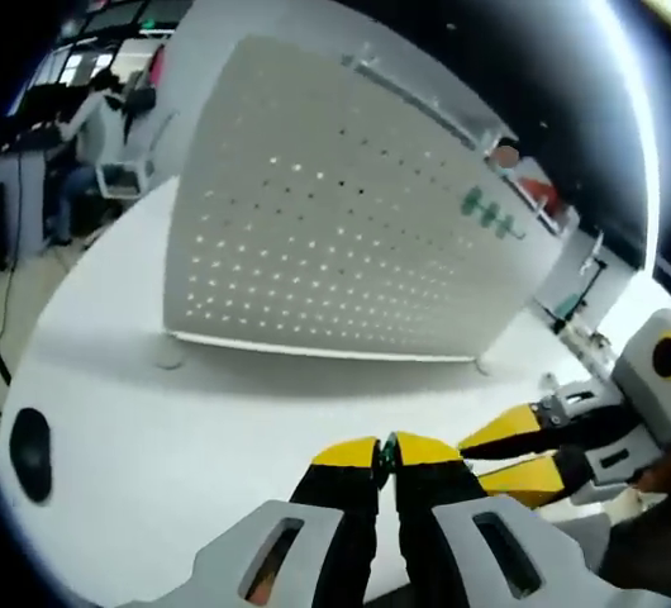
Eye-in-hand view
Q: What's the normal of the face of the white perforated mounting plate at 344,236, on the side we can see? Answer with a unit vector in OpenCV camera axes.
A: x=0.27, y=0.61, z=-0.74
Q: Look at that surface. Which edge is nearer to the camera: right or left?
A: The left edge.
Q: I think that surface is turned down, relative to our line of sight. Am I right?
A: Yep.
